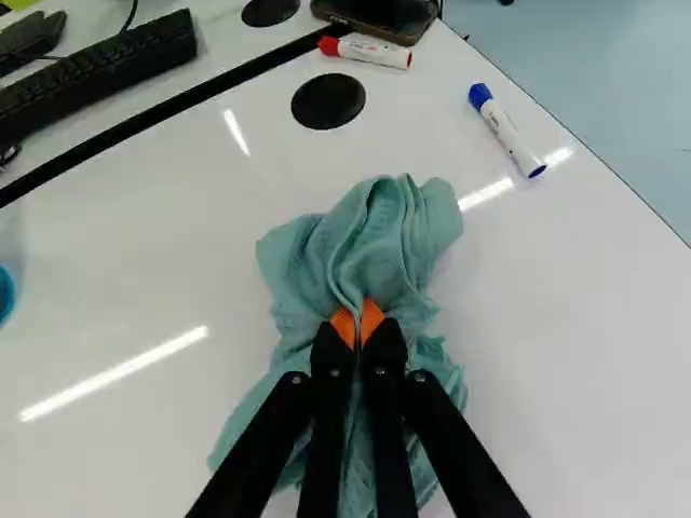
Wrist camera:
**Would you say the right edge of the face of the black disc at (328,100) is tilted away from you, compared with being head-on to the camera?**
No

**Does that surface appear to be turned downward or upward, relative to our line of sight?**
Up

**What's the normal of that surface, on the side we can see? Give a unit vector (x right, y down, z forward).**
x=-0.14, y=-0.36, z=-0.92

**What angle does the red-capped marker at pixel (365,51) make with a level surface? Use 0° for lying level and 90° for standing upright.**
0 deg

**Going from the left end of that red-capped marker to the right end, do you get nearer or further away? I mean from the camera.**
Nearer

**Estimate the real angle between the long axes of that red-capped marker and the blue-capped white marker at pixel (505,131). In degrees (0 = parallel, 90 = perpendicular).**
48 deg

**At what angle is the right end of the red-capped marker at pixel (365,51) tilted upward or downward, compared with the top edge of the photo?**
Down by 10 deg

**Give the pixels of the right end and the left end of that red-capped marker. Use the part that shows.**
(411,59) and (317,43)

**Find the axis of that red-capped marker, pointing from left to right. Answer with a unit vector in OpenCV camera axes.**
x=0.90, y=0.34, z=-0.27

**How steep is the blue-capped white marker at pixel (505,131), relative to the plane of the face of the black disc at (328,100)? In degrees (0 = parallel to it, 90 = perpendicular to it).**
1 deg

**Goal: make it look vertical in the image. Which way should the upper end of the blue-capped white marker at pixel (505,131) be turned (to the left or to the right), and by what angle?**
Turn it right by 36 deg

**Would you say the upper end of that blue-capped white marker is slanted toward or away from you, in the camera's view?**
Away

